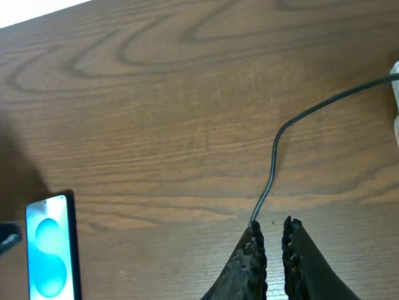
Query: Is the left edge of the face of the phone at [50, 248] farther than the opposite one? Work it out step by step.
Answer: Normal (right, down, forward): x=-0.46, y=-0.13, z=-0.88
Result: Yep
